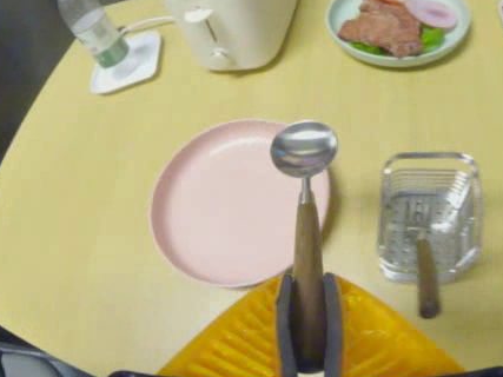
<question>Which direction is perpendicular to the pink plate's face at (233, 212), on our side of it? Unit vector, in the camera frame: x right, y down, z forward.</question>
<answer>x=-0.30, y=-0.37, z=-0.88</answer>
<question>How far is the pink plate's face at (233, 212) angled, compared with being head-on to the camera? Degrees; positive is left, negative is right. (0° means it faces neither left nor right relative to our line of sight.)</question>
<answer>21</answer>
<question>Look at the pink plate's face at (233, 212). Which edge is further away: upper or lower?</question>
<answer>The upper edge</answer>
